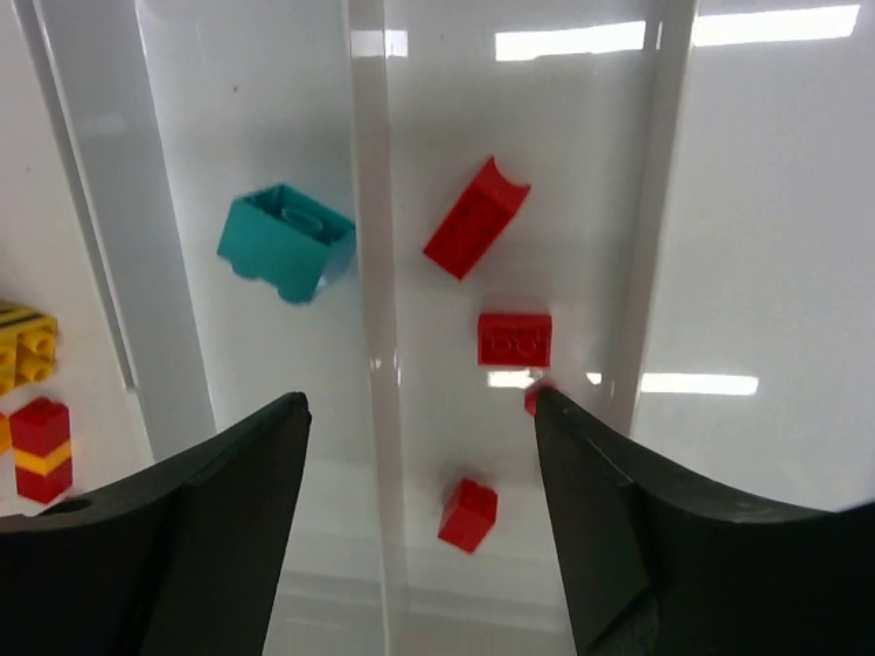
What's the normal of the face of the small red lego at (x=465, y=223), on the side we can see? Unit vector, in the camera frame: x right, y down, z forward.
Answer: [-0.31, 0.57, -0.76]
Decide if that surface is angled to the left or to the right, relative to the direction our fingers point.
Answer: to the left
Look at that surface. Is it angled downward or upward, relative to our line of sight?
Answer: downward
